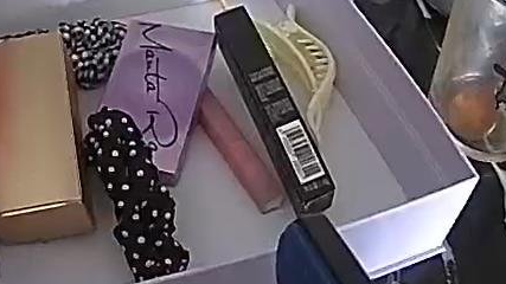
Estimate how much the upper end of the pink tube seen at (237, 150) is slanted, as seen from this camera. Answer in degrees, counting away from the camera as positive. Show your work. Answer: Ends: upper (197, 93); lower (276, 207)
Axis, lower to upper (right, down, forward): x=-0.52, y=-0.71, z=0.48
Result: 29
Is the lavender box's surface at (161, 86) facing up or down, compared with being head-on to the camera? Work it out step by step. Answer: Normal (right, down, forward): x=0.08, y=-0.46, z=-0.89
Result: Up.
